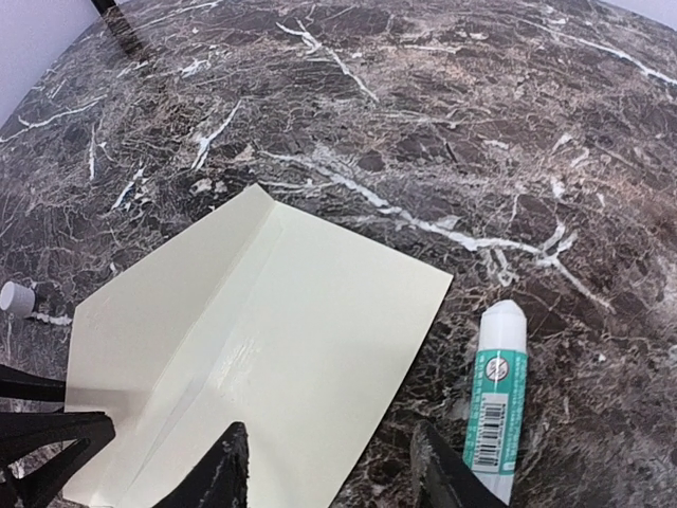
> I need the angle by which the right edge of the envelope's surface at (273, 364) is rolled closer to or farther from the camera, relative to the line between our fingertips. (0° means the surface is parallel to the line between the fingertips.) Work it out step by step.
Normal (right, down, forward): (-0.15, -0.43, -0.89)
Line between the fingertips: (1.00, -0.01, 0.02)
Result: Closer by 9 degrees.
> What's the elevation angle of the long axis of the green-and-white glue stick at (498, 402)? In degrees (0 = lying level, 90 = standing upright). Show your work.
Ends: upper (502, 301); lower (485, 503)
Axis, lower to upper (right, down, forward): (0.16, -0.89, 0.42)
Up: (-0.15, -0.43, -0.89)
Result: 1 degree.
